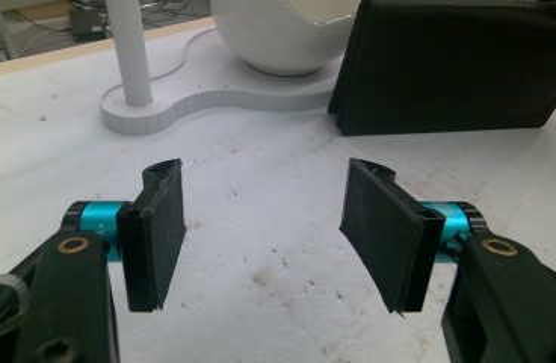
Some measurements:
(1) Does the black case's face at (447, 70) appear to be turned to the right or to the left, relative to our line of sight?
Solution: right
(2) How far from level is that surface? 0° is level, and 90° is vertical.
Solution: 84°
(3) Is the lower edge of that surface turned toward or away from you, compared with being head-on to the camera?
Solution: away
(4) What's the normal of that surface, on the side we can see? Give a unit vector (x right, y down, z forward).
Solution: [0.22, 0.62, -0.75]
